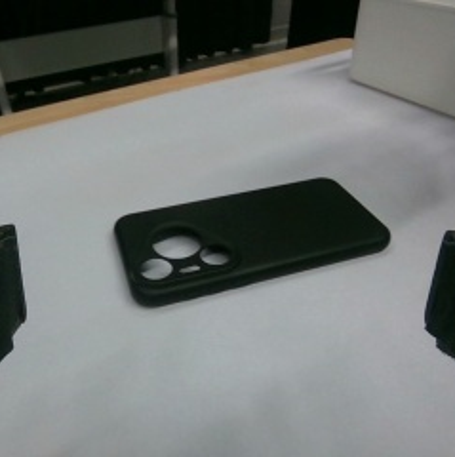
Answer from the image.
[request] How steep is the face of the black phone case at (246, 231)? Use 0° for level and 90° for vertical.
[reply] 1 deg.
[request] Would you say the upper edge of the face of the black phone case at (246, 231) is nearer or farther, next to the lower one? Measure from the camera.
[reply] Farther.
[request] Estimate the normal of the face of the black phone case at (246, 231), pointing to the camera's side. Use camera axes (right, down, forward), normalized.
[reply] x=0.06, y=-0.77, z=-0.63
